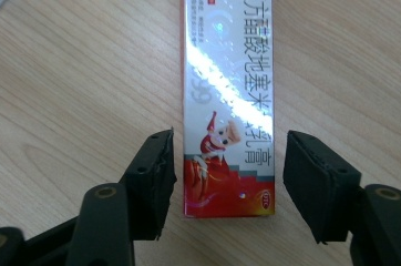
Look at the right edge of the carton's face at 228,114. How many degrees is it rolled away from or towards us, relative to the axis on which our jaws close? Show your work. Normal (right, down, forward): (-0.03, -0.01, -1.00)
Line between the fingertips: (1.00, 0.01, -0.03)
Result: 0 degrees
